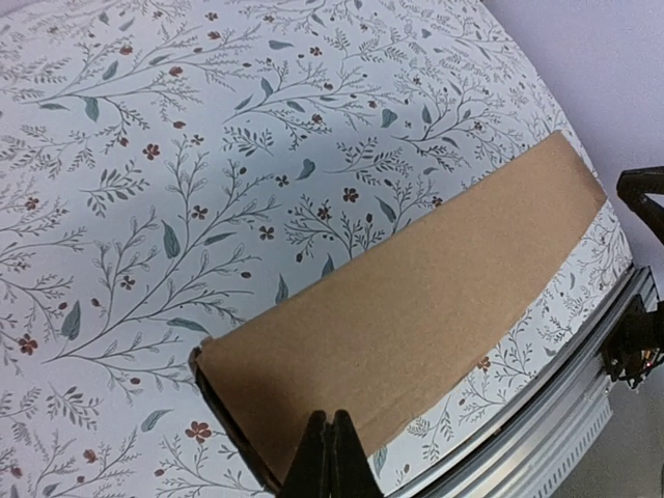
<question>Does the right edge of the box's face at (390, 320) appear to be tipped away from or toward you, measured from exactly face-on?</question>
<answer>Away.</answer>
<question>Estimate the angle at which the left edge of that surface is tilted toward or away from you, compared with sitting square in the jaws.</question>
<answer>Toward by 15 deg.</answer>
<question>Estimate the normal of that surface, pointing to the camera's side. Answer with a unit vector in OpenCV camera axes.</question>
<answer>(0.26, -0.33, -0.91)</answer>
